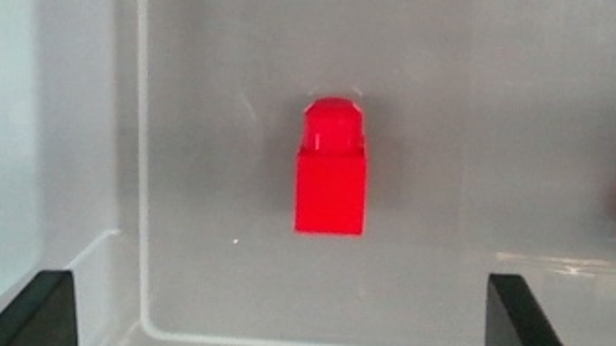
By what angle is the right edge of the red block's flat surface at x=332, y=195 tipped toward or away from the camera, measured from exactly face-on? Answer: 4° toward
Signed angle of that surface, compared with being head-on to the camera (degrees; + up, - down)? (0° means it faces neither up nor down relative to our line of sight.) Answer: -22
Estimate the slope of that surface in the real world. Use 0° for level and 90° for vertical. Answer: 1°
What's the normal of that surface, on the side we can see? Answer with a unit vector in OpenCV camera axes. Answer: x=-0.09, y=0.34, z=-0.94
